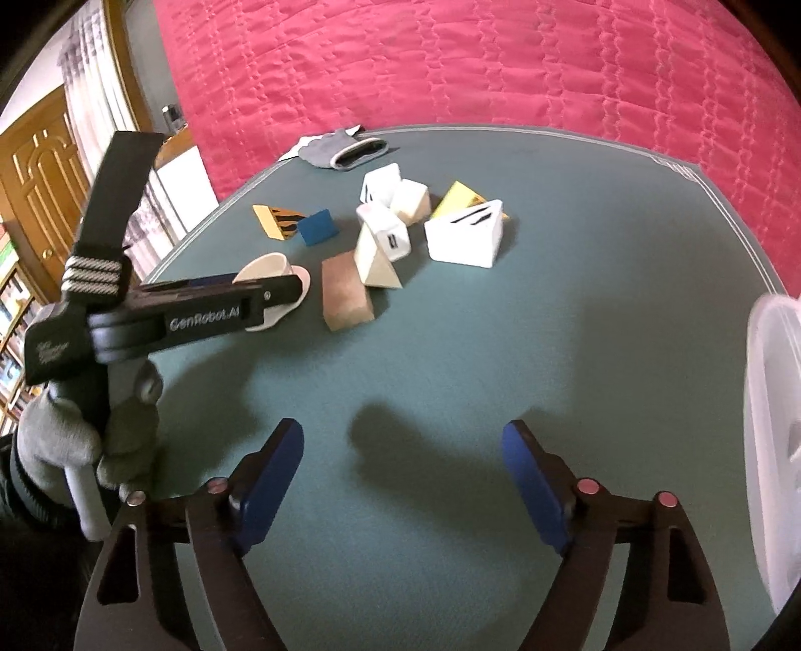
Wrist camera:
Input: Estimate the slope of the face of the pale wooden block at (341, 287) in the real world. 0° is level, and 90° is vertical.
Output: 2 degrees
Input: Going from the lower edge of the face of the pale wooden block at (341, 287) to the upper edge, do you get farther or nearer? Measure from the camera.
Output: farther
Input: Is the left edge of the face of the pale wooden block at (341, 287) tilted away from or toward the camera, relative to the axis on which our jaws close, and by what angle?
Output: away by 12 degrees
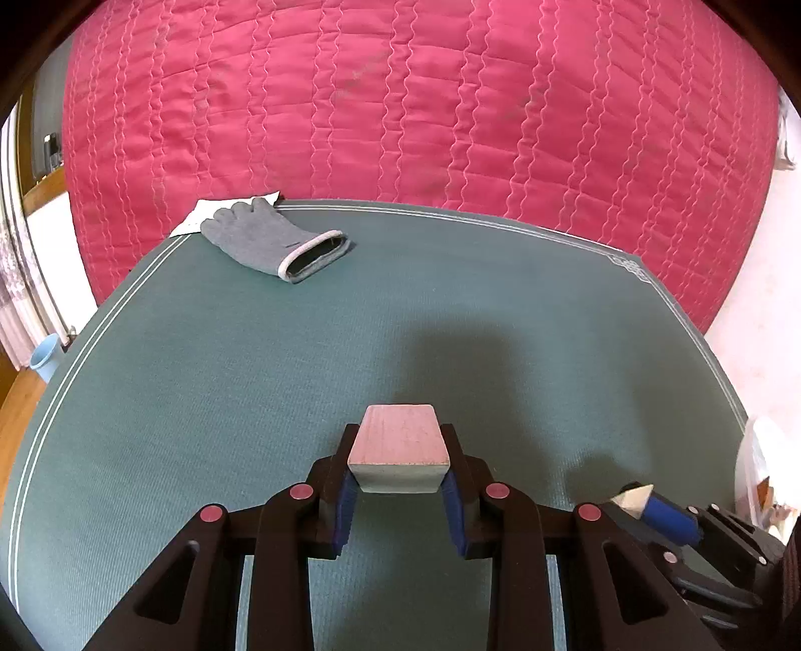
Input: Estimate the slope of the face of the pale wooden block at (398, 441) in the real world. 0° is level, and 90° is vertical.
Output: 33 degrees
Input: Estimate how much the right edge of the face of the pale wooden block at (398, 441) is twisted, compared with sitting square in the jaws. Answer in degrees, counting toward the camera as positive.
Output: 1
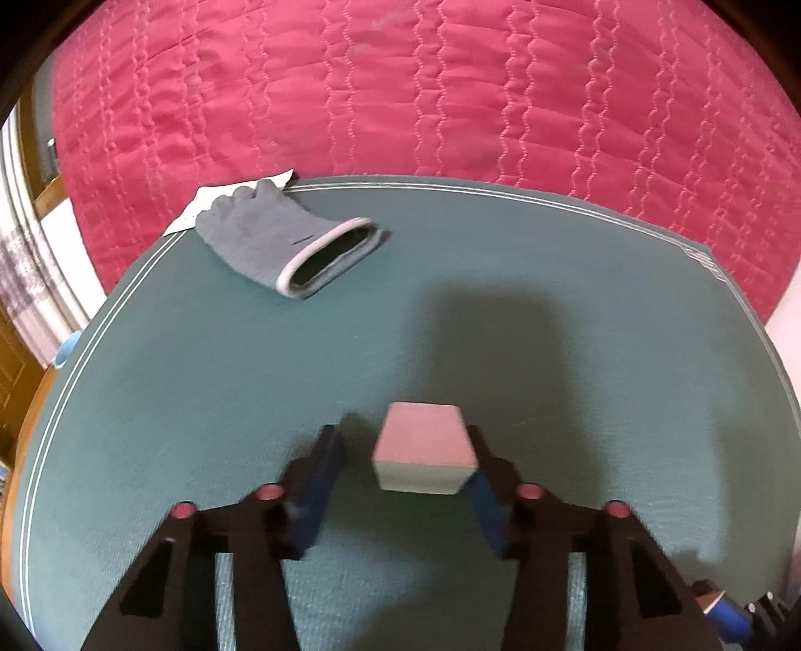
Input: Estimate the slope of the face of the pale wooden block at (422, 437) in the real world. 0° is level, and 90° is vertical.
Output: 24 degrees
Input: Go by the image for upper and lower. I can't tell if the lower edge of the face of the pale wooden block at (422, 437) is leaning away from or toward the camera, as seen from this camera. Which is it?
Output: toward
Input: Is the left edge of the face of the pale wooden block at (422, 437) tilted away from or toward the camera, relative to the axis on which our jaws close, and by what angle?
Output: 0 degrees
